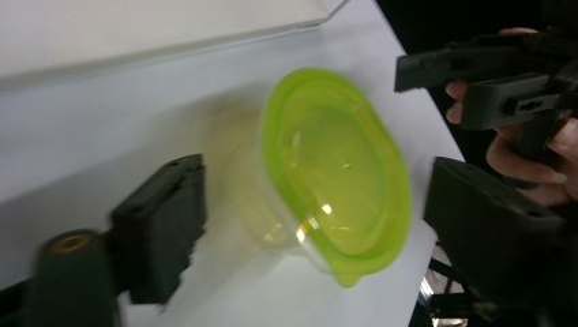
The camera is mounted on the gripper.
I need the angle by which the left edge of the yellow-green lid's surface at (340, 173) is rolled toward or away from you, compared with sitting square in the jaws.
Toward me by 38°.
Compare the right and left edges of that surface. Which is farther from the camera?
The right edge.
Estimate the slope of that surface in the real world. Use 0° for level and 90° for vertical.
2°.
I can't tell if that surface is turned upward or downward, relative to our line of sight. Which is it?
Upward.
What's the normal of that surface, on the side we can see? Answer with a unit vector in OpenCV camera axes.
(0.61, -0.31, -0.73)
